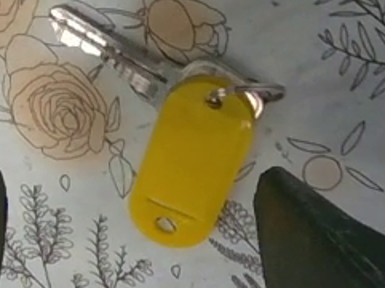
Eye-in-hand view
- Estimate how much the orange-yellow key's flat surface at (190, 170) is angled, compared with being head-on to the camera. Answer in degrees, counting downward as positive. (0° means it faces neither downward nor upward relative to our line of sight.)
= 33
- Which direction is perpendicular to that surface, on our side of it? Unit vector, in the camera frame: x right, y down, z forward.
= (-0.21, 0.50, -0.84)
